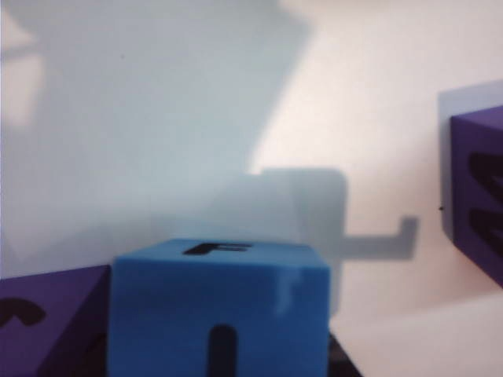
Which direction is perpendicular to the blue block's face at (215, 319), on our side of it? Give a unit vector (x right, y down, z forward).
x=-0.03, y=-0.09, z=-1.00

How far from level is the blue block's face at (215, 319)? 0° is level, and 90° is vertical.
25°.

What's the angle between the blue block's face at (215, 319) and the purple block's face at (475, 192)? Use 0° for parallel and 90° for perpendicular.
87°.

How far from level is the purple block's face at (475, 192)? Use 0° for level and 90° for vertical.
90°.

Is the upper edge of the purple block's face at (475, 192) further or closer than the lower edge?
Closer.

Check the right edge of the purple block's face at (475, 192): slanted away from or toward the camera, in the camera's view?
Toward.

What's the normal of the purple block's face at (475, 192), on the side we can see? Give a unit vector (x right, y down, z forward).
x=-0.98, y=0.19, z=0.06

